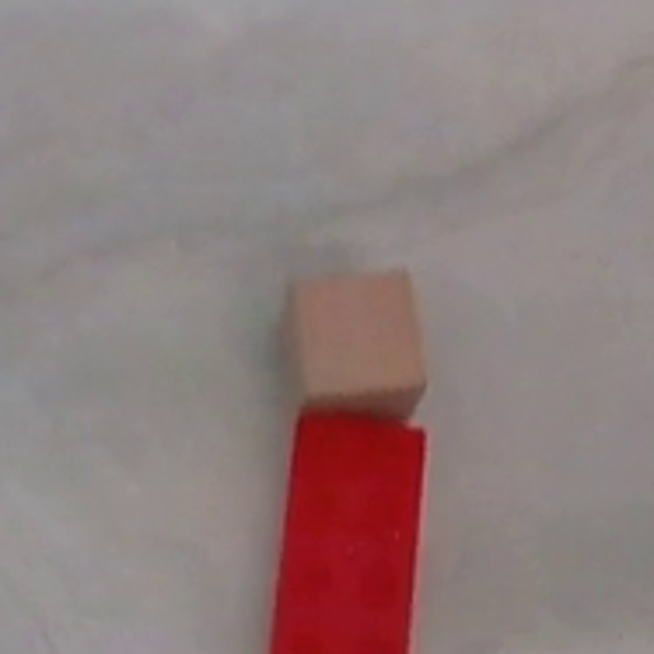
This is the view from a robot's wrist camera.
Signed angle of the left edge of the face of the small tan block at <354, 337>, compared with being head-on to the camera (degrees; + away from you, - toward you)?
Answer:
-10
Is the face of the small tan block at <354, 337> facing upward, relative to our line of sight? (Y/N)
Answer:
Y
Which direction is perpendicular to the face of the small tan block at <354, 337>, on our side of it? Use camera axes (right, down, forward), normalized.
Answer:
(0.14, -0.34, -0.93)
